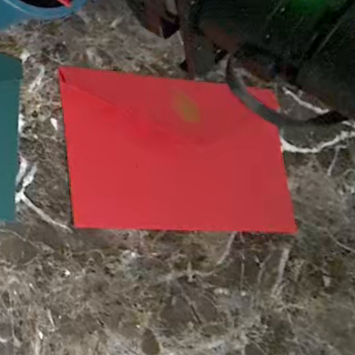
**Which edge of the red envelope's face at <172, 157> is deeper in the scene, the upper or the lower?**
upper

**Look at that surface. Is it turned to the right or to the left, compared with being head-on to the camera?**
right

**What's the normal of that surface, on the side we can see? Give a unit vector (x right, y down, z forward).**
x=0.77, y=-0.12, z=-0.63

